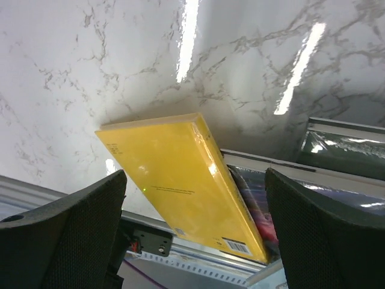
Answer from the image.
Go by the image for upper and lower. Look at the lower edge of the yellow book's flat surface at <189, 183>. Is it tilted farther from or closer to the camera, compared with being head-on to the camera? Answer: farther
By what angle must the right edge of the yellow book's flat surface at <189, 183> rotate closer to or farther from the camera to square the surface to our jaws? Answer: turn it farther from the camera by 27°
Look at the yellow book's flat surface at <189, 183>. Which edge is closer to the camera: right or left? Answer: right
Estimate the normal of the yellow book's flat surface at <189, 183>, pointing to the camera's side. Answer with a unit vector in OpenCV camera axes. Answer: (-0.47, 0.64, -0.61)
